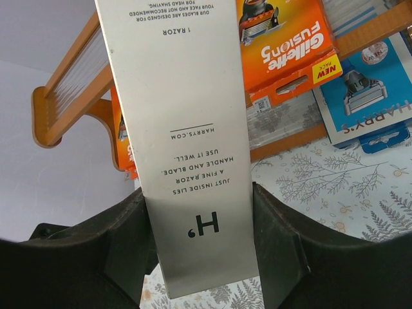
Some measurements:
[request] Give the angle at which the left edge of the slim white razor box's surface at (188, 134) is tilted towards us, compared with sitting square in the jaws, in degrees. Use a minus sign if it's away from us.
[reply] 9
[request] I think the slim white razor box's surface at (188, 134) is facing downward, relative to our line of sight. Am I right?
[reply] yes
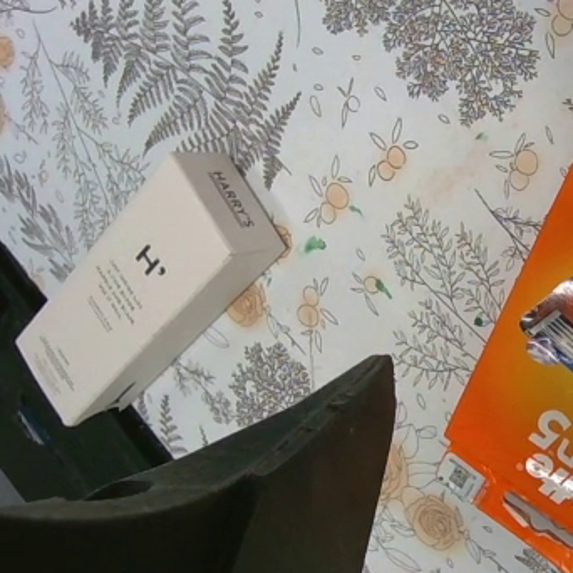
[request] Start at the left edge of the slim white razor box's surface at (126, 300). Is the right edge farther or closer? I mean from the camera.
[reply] closer
